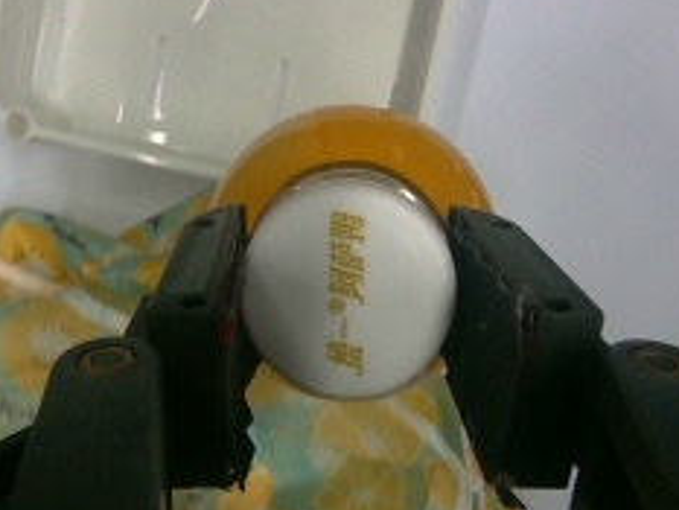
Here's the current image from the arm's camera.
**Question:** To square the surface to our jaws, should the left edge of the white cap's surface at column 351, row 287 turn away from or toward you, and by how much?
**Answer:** Turn it 6° toward me

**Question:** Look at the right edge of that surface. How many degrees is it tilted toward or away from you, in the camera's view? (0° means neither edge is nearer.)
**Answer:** 0°

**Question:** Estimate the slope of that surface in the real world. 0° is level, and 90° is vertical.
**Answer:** 4°

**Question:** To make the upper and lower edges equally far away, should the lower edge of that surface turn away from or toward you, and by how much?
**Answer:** Turn it 13° toward me

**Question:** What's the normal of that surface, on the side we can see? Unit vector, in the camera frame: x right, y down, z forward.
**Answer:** x=-0.02, y=0.18, z=-0.98

